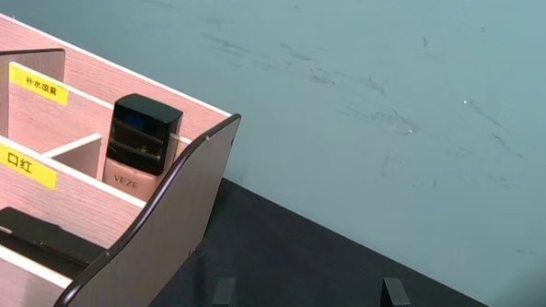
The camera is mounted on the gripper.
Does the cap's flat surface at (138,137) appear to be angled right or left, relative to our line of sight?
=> Left
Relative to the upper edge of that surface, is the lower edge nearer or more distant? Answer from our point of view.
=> More distant
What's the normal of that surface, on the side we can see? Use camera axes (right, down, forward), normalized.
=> (-0.12, 0.38, -0.92)
